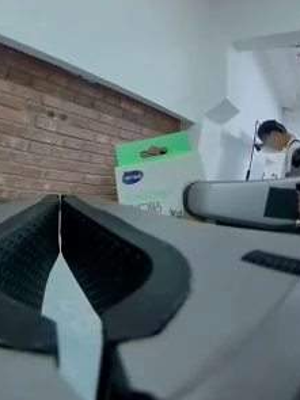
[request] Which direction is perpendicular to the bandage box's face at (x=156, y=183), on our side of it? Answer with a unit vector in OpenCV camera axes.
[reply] [-0.03, 0.06, -1.00]
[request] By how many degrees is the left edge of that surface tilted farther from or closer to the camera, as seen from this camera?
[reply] 0°
